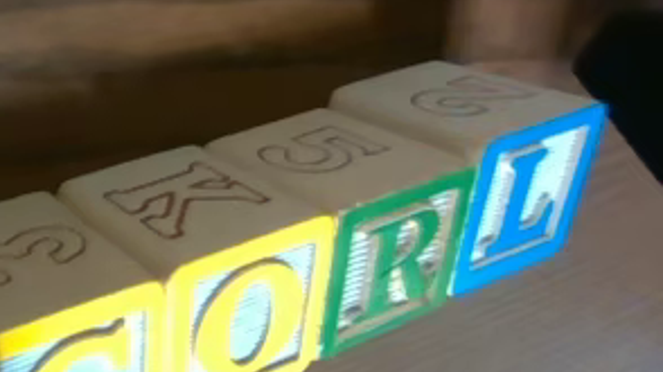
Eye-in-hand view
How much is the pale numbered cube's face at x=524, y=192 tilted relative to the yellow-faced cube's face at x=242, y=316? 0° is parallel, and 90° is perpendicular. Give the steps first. Normal (right, down, forward): x=0.73, y=0.36, z=-0.58
Other normal: x=0.74, y=0.35, z=-0.58
Result: 1 deg
